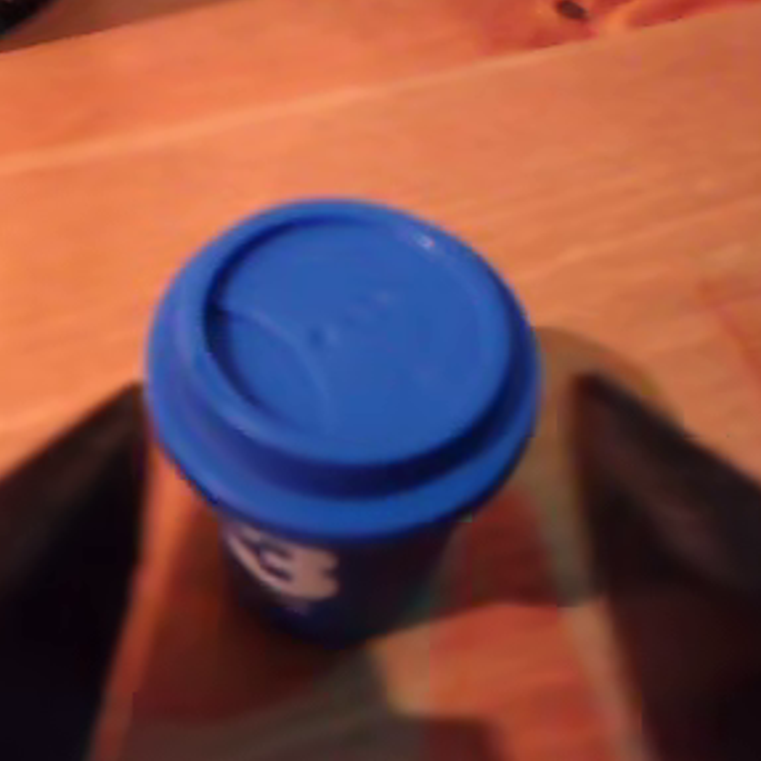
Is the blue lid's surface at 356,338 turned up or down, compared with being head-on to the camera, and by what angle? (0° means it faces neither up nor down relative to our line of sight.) 35 deg up
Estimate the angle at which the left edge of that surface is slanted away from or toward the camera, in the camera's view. 3 deg toward the camera
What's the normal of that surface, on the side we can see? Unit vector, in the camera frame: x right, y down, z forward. [0.06, -0.54, -0.84]
